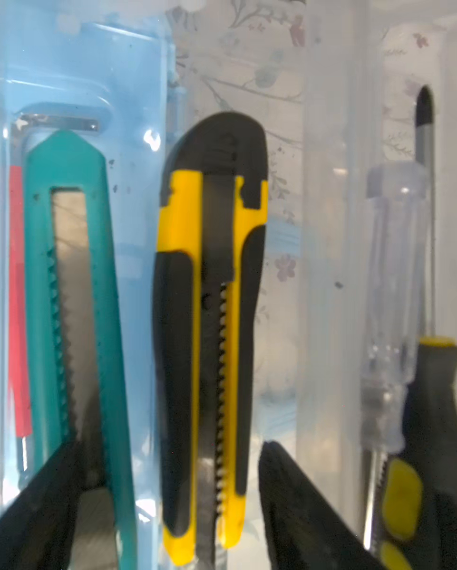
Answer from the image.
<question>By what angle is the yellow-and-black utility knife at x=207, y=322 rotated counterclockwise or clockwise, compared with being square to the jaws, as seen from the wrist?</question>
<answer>2 degrees CW</answer>
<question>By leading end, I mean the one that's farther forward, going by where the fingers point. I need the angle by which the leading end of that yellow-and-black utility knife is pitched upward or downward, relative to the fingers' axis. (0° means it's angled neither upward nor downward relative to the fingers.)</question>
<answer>66 degrees up</answer>
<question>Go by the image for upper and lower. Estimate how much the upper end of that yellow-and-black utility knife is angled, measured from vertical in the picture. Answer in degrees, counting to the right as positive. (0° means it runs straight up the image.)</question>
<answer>2</answer>
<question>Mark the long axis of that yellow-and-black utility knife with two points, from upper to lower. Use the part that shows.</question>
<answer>x=215, y=112 and x=197, y=568</answer>
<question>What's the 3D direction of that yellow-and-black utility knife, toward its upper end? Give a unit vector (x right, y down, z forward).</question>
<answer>[0.04, -1.00, -0.06]</answer>
